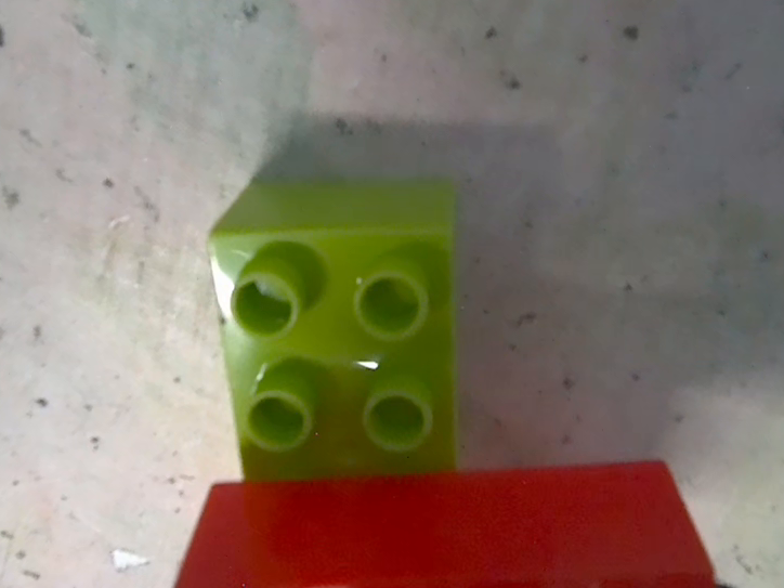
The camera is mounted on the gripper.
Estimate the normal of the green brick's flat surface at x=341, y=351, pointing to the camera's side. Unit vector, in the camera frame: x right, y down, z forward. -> (0.01, 0.37, -0.93)
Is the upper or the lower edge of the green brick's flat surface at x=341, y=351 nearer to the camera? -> the upper edge
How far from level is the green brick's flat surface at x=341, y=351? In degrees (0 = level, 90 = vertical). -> 8°
